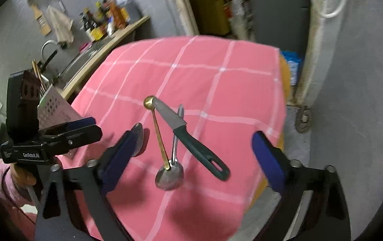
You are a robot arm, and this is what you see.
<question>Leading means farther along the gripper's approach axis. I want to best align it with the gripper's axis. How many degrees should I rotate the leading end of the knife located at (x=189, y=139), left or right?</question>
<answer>turn it right by 37 degrees</answer>
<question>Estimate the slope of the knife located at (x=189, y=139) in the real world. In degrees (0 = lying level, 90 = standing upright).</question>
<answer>3 degrees</answer>
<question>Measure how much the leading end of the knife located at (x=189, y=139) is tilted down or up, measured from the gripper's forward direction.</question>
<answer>up by 18 degrees</answer>
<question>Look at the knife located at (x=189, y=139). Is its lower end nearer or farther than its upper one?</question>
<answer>nearer</answer>
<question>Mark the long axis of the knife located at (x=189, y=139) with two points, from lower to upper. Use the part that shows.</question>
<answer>(x=227, y=178) and (x=153, y=97)</answer>
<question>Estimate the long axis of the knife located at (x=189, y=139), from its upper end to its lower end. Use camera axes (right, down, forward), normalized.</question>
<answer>[0.58, 0.57, -0.58]</answer>
